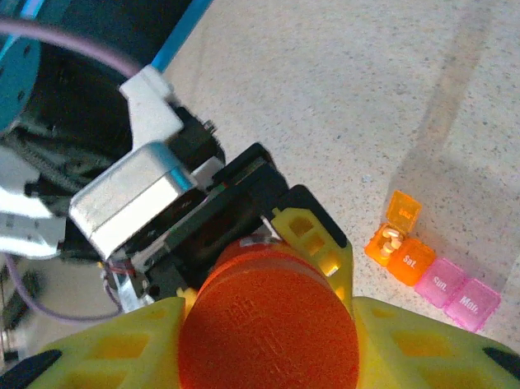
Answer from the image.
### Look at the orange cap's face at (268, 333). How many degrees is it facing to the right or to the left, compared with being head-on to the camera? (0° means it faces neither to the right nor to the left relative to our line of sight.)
Right by 2 degrees.

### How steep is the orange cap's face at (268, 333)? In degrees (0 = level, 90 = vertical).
36 degrees.

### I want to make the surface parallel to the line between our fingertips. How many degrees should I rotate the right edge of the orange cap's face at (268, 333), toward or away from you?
Turn it toward me by 2 degrees.

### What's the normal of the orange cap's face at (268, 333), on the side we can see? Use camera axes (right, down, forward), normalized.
x=0.00, y=-0.08, z=-1.00

